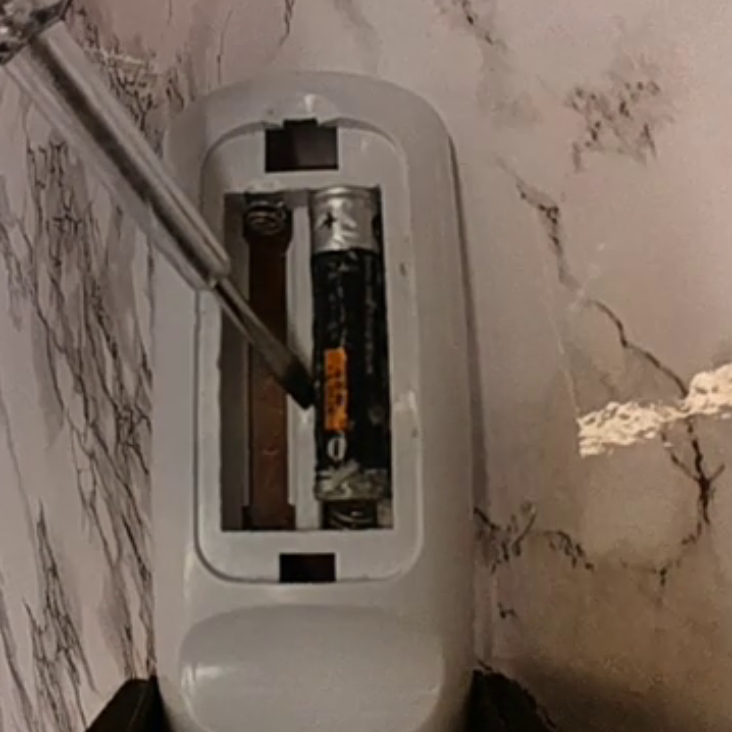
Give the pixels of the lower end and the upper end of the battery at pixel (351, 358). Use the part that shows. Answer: (359, 529) and (341, 188)
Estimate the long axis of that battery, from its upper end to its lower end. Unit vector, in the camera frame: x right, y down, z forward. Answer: [0.05, 0.98, -0.17]
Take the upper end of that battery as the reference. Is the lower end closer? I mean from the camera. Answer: Yes.
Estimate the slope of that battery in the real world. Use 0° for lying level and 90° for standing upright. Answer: 5 degrees.
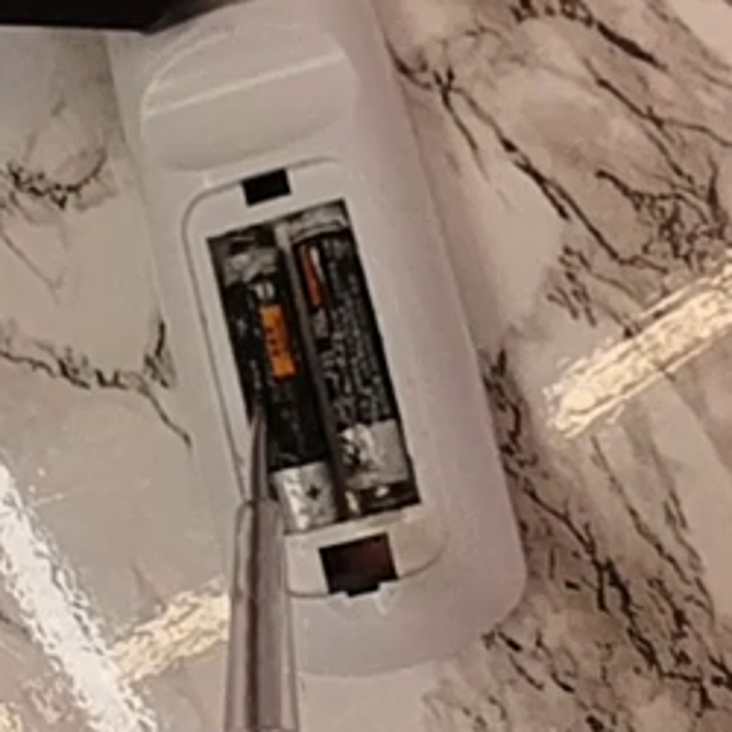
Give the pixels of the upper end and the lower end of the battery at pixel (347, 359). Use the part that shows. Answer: (305, 209) and (387, 510)
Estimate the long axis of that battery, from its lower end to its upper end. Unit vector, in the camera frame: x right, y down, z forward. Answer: [-0.27, -0.96, 0.10]
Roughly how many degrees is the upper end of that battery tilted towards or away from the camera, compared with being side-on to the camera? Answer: Away from the camera by 6 degrees.
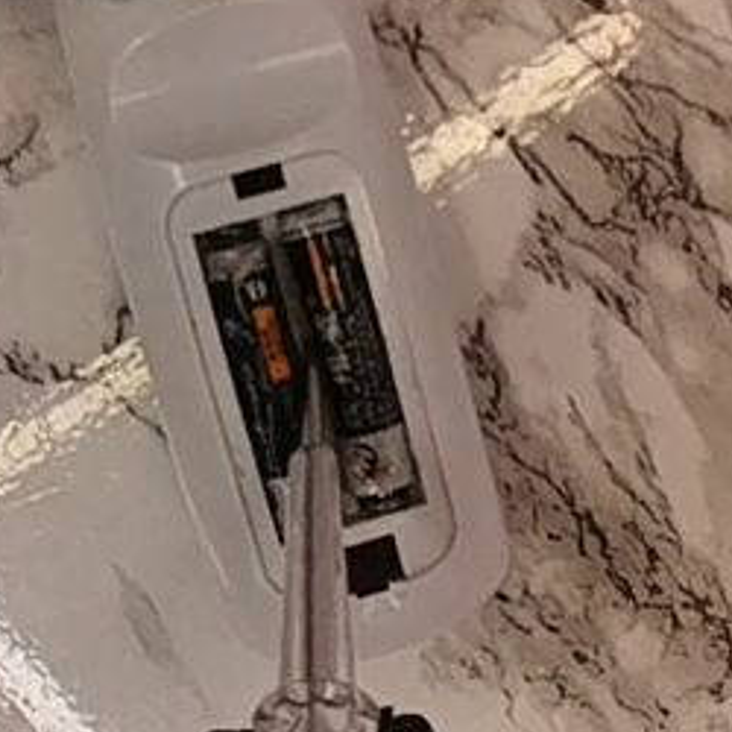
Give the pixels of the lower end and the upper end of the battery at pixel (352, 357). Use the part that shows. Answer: (389, 512) and (314, 203)
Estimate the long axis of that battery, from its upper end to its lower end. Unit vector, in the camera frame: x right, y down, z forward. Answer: [0.23, 0.96, 0.14]
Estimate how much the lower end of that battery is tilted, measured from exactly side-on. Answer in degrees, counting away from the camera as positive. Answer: 8
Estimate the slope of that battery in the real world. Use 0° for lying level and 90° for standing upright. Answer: 1 degree.
